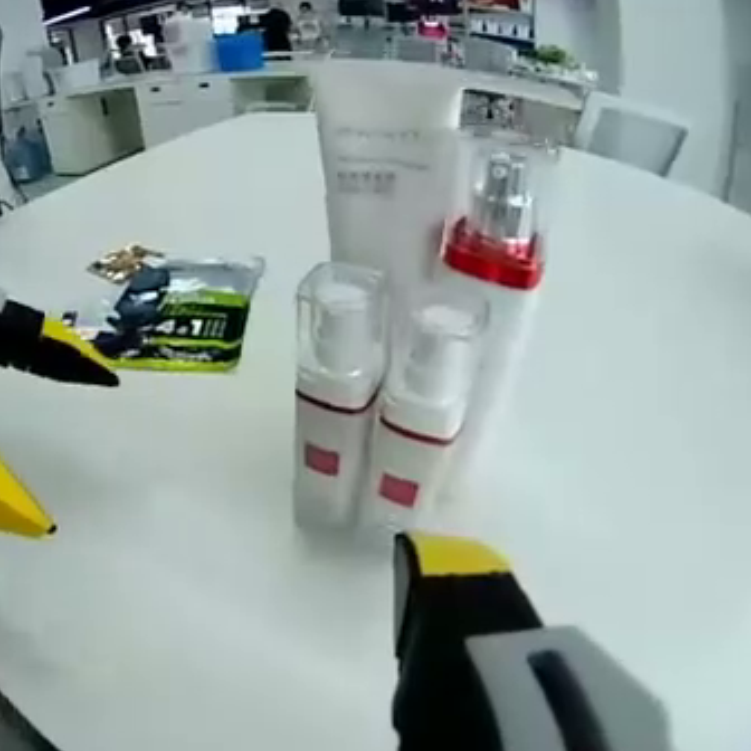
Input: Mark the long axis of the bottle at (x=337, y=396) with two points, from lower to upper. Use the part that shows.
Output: (x=319, y=527) and (x=346, y=263)
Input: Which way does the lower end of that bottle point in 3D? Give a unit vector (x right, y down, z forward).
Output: x=-0.11, y=0.84, z=0.53
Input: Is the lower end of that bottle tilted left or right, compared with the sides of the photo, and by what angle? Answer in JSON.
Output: {"direction": "left", "degrees": 6}
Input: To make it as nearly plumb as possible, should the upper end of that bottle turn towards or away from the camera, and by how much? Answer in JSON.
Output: {"turn": "towards", "degrees": 8}
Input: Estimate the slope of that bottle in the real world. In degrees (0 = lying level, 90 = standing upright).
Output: 82 degrees
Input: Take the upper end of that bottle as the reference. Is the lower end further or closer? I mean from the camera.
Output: Further
